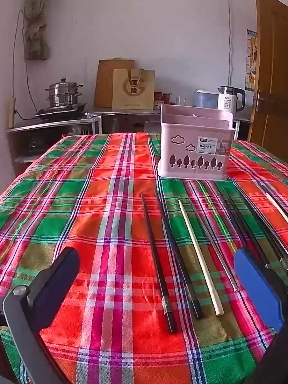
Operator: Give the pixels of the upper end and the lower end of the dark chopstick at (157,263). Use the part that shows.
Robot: (141,193) and (174,333)
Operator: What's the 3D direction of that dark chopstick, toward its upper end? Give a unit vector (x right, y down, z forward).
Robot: x=-0.11, y=-0.49, z=0.86
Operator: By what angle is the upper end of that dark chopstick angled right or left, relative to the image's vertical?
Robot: left by 13°
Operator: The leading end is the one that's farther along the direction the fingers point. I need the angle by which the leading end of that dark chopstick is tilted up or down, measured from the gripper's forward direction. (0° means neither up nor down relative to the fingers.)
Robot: up by 15°
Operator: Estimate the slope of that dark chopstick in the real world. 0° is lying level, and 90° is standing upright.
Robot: 1°
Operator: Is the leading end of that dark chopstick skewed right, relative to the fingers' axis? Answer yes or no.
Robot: no
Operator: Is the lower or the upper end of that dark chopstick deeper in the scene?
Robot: the upper end
